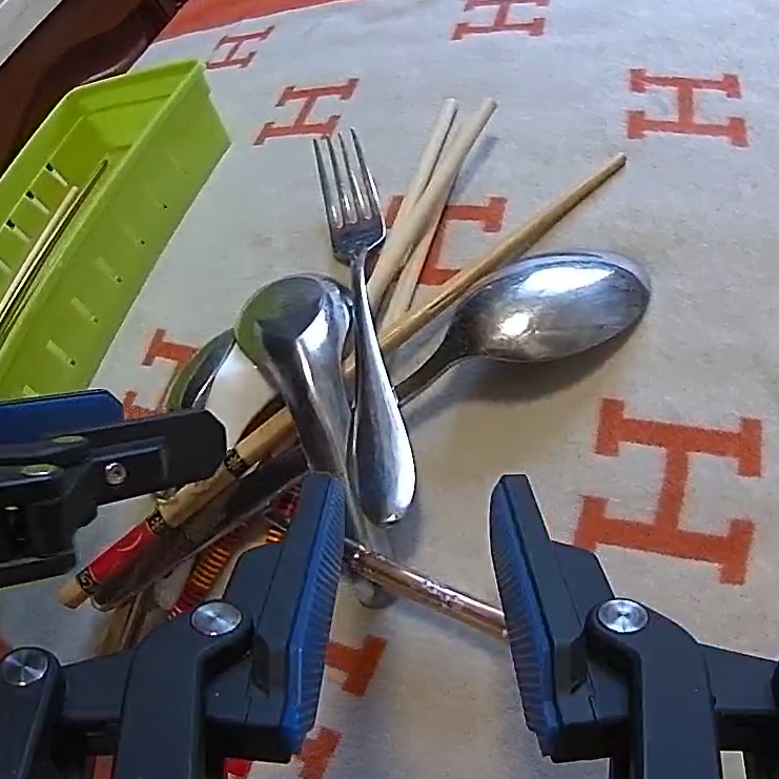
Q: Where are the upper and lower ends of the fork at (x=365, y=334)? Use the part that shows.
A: (x=341, y=132) and (x=392, y=537)
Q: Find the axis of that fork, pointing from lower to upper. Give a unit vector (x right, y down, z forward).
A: x=-0.12, y=-0.77, z=0.63
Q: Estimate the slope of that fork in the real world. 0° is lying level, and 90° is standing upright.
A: 8°.
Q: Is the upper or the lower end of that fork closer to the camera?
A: Lower.
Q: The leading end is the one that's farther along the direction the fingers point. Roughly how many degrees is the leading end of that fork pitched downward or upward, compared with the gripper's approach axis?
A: 31° up.
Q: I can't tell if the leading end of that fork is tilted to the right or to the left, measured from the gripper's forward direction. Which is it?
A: Left.
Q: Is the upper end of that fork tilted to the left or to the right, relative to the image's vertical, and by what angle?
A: 7° left.
